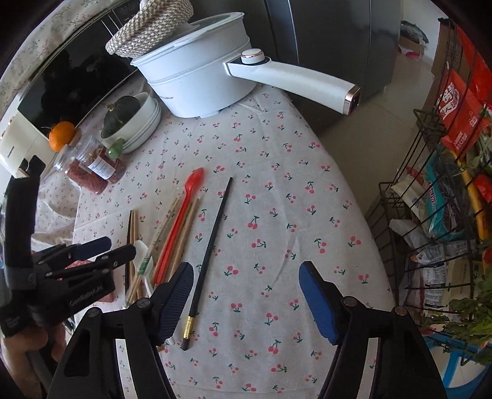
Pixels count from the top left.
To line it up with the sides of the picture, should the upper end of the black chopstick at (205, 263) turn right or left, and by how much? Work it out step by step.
Ends: upper (231, 177); lower (183, 350)
Result: turn it 15 degrees left
